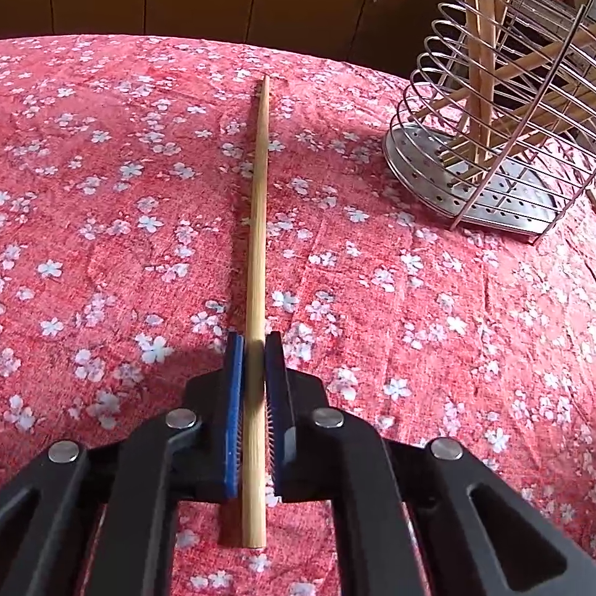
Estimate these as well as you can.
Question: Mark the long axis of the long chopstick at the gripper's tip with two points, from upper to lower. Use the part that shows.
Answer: 263,75 and 249,548

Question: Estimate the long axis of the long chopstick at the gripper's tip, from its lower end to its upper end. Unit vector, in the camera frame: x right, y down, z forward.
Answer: x=-0.04, y=-0.86, z=0.51

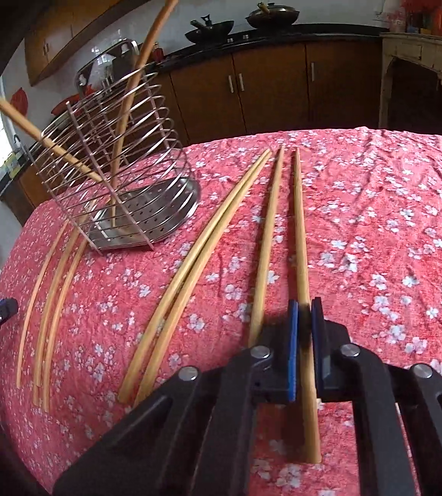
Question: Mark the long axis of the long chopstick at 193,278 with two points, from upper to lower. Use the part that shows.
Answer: 266,158 and 139,406

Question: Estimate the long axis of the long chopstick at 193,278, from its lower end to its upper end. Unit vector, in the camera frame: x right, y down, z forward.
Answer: x=0.43, y=-0.77, z=0.48

